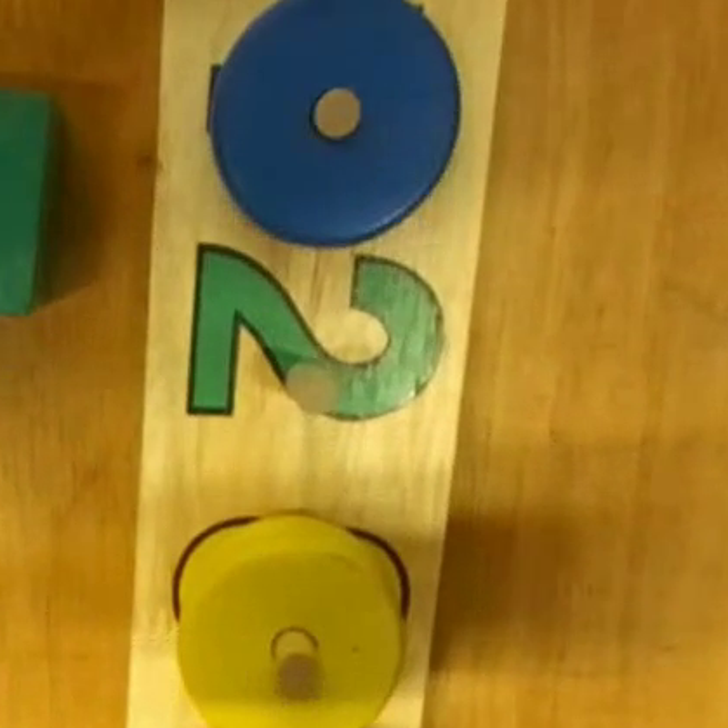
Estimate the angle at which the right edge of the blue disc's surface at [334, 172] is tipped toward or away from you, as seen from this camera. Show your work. Normal (right, down, forward): x=0.12, y=0.30, z=-0.95
Result: 6 deg away
